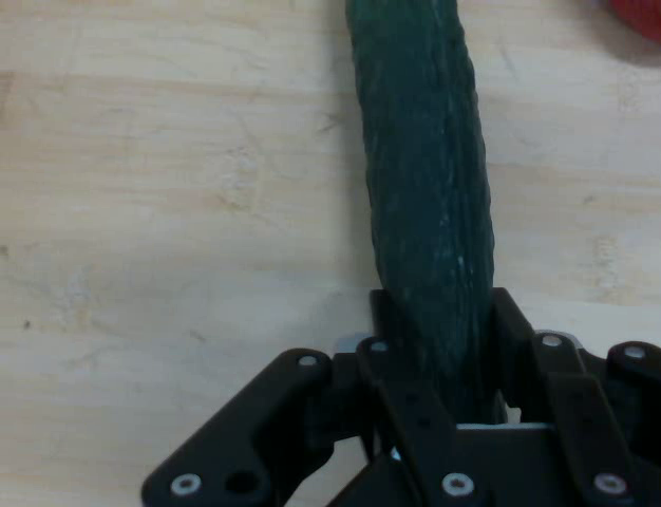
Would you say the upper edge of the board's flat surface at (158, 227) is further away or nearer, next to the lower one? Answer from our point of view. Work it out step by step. Normal (right, down, forward): x=-0.04, y=-0.25, z=-0.97
Result: Further away
